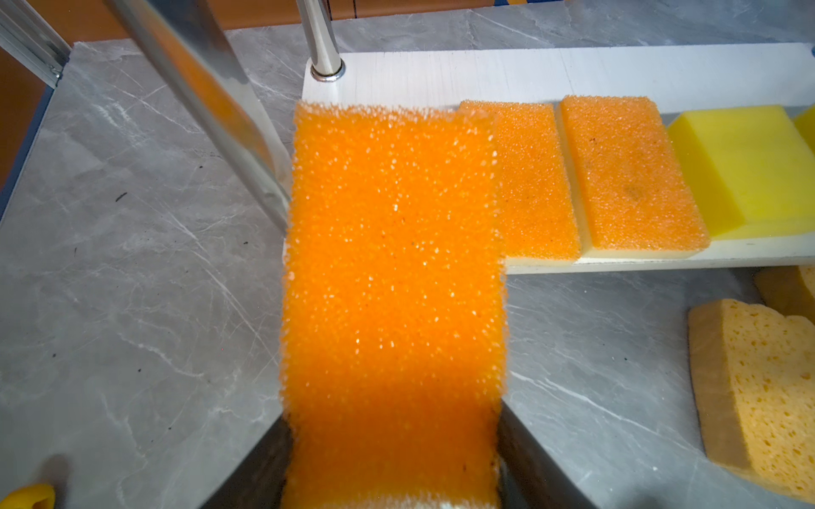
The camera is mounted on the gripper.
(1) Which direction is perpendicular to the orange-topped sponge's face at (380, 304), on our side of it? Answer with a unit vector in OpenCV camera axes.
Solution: (0.09, -0.11, -0.99)
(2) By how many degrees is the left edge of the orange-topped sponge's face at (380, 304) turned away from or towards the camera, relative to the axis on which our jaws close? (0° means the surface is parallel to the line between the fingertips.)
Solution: towards by 3 deg
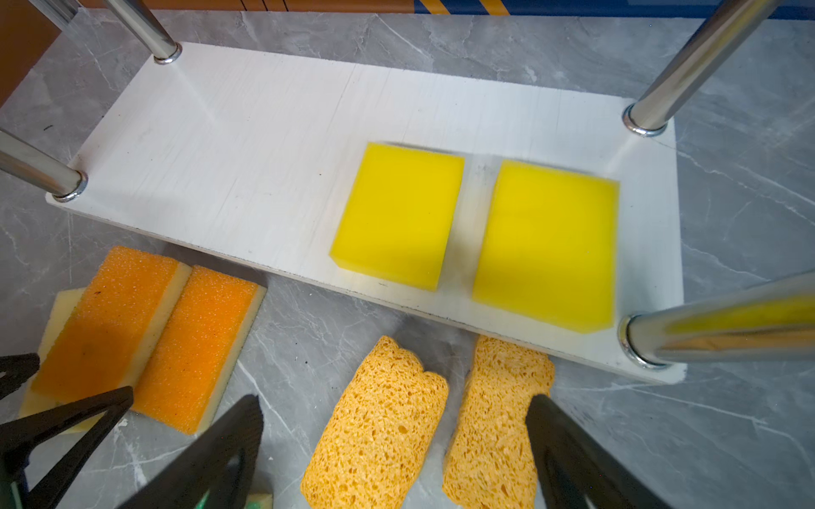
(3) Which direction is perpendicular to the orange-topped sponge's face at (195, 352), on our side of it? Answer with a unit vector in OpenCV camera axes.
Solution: (-0.05, -0.33, -0.94)
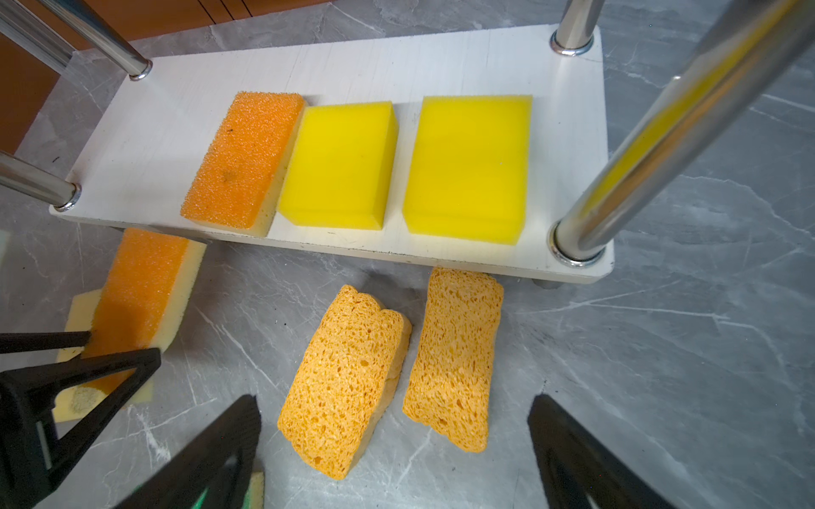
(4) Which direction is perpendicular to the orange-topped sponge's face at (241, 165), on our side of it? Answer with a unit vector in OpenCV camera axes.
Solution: (-0.17, -0.31, -0.93)
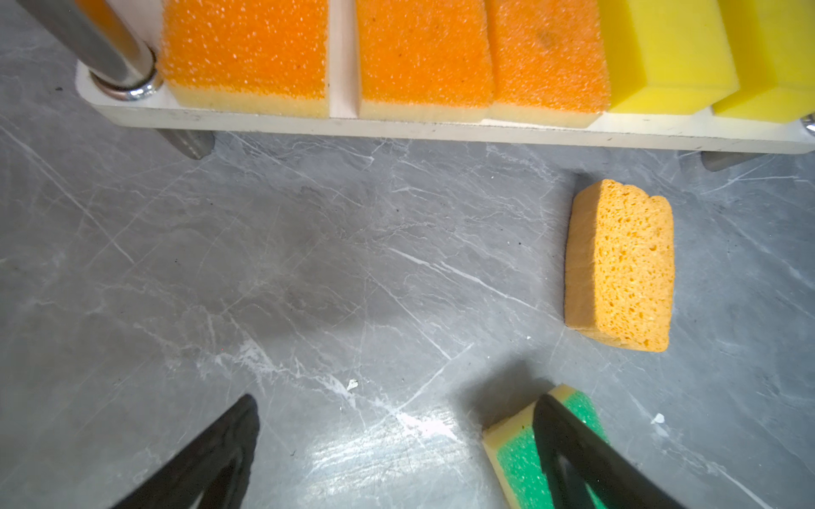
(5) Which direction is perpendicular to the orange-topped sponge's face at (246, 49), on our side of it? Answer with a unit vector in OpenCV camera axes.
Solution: (0.24, -0.08, -0.97)
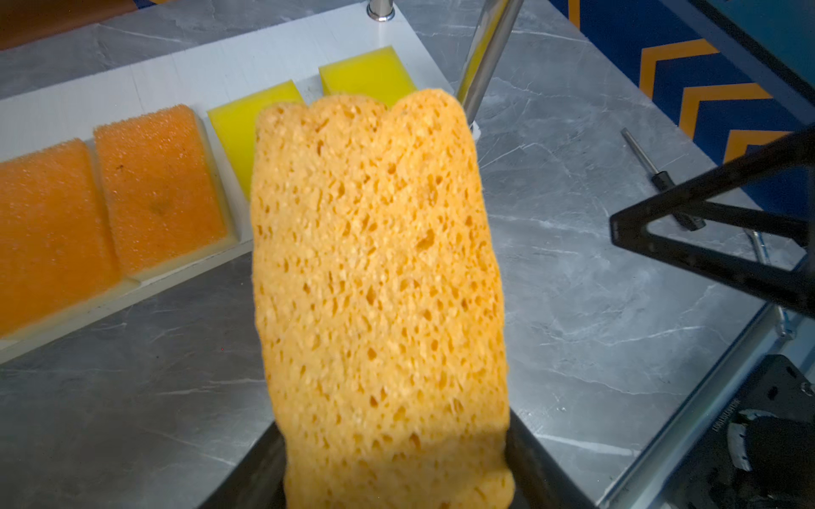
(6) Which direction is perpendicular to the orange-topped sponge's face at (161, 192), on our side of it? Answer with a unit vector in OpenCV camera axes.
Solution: (0.13, -0.30, -0.94)
